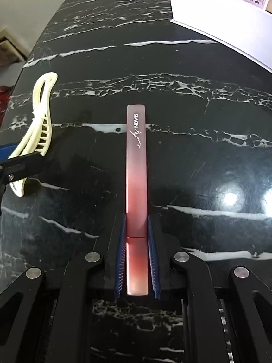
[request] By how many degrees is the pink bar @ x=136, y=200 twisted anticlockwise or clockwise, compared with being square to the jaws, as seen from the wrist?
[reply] 0°
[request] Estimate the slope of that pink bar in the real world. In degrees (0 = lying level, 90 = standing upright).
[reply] 1°
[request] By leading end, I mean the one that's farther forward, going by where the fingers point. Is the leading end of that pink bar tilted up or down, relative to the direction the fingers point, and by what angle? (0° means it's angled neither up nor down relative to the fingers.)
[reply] up by 61°
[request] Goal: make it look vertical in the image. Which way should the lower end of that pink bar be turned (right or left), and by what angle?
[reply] 0°
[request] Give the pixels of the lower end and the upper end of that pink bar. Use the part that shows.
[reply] x=137, y=295 and x=136, y=104
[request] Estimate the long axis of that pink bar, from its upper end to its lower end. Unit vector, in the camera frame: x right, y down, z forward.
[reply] [0.00, 0.99, -0.17]
